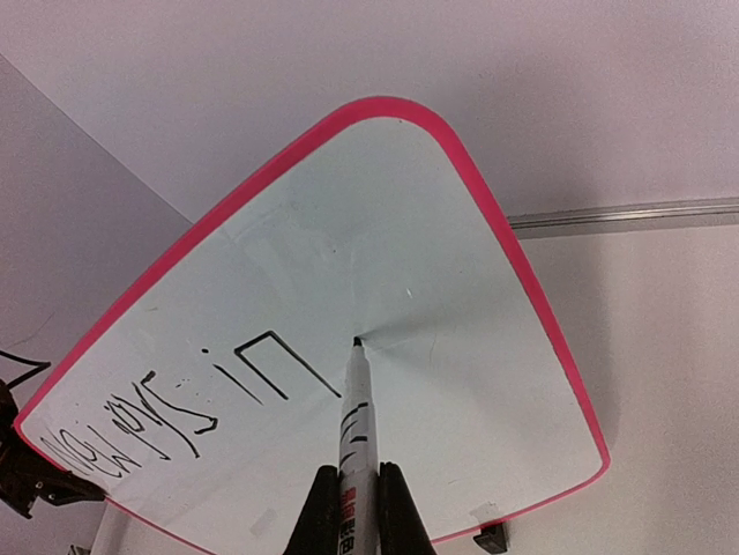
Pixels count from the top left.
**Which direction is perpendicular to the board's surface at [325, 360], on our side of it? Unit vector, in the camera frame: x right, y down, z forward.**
x=0.01, y=0.53, z=-0.85

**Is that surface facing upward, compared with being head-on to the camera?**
nope

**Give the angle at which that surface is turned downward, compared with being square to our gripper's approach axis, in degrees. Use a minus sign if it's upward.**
6

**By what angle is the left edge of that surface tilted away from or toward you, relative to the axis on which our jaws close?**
away from me by 1 degree

